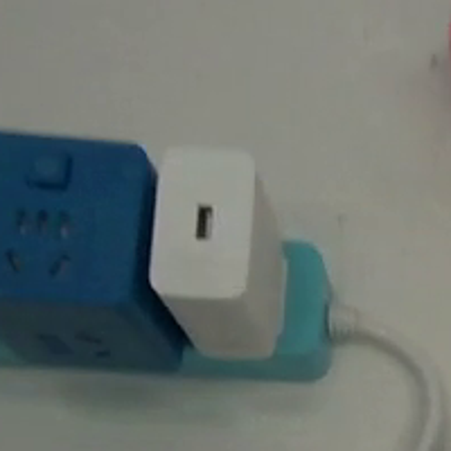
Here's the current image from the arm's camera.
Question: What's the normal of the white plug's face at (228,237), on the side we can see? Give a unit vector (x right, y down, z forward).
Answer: [-0.19, -0.43, -0.88]

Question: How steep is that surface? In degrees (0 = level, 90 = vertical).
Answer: 2°.

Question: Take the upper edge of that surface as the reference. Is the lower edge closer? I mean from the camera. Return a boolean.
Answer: True

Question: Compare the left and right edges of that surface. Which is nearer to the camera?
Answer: Right.

